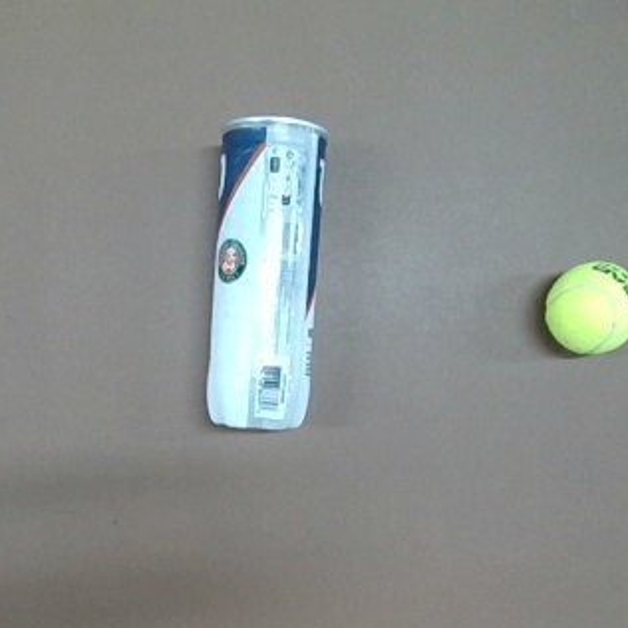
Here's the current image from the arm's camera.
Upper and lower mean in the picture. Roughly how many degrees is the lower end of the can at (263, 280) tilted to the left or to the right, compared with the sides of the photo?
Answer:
2° to the left
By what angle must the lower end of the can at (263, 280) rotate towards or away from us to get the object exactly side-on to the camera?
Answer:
Turn it 3° away from us
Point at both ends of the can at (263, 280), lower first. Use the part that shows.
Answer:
(256, 429) and (270, 118)
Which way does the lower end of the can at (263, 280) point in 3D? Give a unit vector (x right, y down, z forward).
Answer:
[-0.05, 1.00, -0.01]
